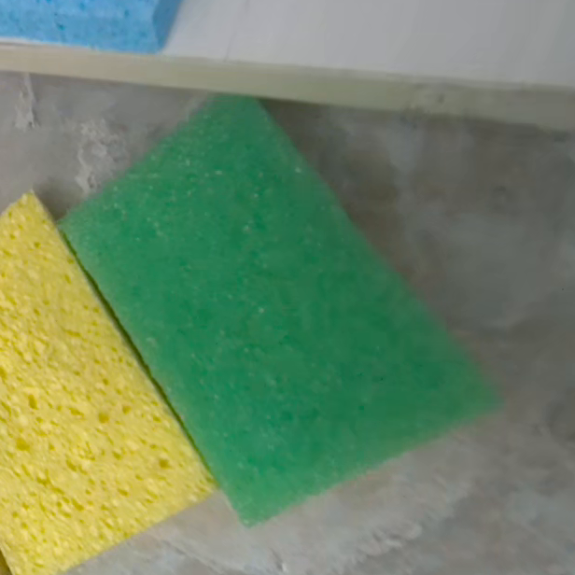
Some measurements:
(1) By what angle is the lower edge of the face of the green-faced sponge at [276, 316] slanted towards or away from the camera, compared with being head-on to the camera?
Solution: 10 degrees towards
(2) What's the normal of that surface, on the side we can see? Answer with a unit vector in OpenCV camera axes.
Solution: [-0.05, -0.20, -0.98]
